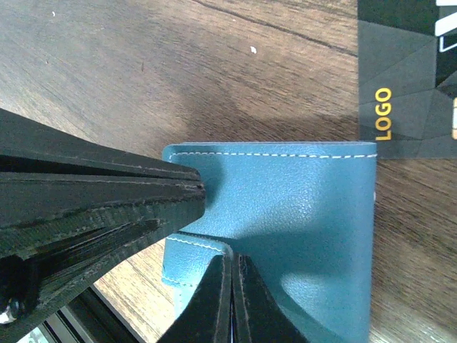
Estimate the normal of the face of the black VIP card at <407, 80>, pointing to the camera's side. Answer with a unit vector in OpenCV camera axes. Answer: [-0.53, 0.16, -0.83]
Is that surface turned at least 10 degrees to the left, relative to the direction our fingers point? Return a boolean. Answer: True
